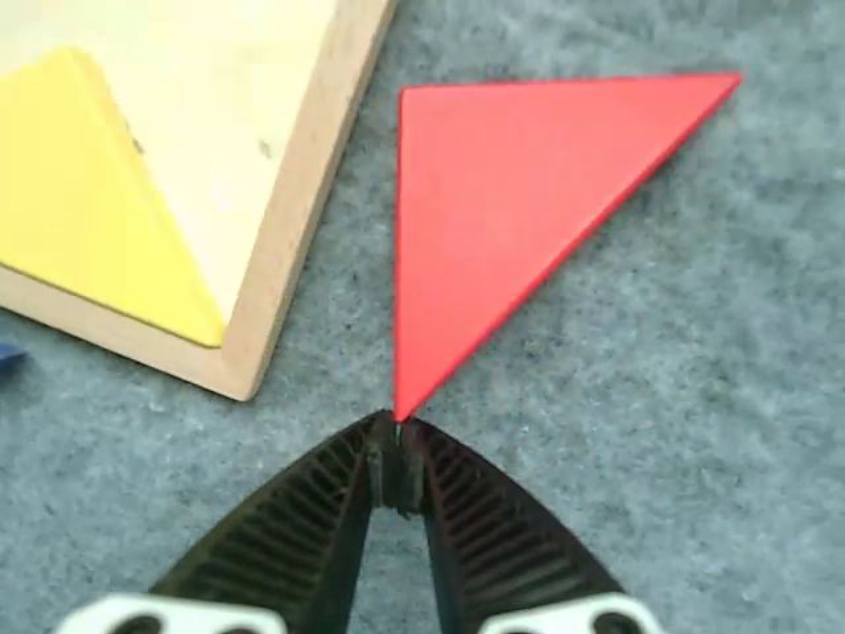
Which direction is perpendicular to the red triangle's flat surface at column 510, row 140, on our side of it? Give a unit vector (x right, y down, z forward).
x=-0.17, y=-0.09, z=-0.98
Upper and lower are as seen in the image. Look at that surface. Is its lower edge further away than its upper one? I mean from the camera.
Nope
